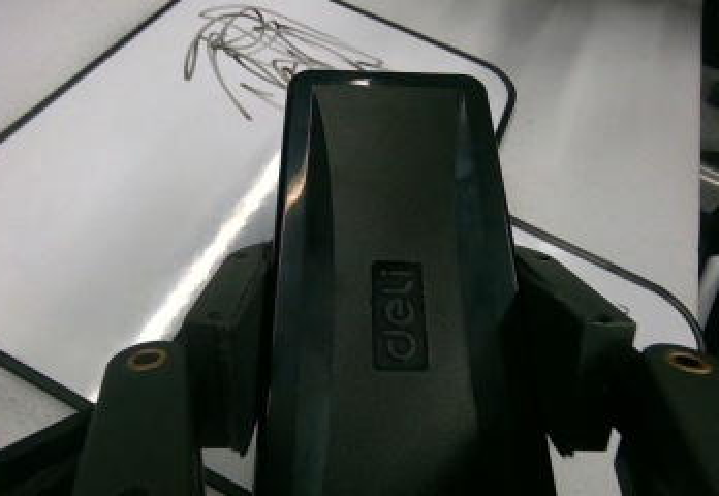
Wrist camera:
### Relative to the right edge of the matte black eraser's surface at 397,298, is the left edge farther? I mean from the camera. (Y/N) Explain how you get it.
Normal (right, down, forward): [0.09, -0.43, -0.90]
Result: N

